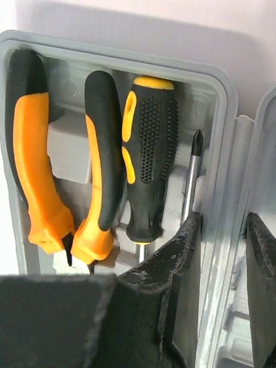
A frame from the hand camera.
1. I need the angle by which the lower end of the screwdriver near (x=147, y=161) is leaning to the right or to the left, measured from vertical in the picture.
To the left by 2°
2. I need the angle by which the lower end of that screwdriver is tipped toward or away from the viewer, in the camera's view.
Away from the viewer by 24°
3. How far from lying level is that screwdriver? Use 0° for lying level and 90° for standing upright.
3°
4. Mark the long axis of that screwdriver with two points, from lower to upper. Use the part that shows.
(x=145, y=243) and (x=150, y=77)
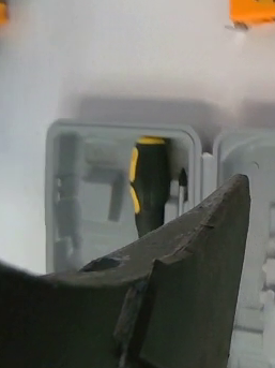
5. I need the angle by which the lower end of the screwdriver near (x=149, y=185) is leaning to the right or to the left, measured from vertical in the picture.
To the left by 1°
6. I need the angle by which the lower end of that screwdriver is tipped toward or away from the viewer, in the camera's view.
Away from the viewer by 10°
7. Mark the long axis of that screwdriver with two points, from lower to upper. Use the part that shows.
(x=148, y=236) and (x=150, y=136)
